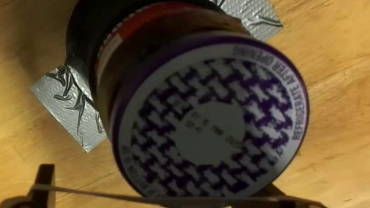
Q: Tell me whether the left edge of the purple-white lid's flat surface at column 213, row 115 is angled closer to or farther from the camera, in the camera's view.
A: closer
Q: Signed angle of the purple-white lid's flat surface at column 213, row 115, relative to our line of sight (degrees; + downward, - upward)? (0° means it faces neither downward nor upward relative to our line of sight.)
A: 24
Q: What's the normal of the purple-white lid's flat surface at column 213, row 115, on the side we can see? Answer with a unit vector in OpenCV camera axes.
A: [0.25, 0.35, -0.90]
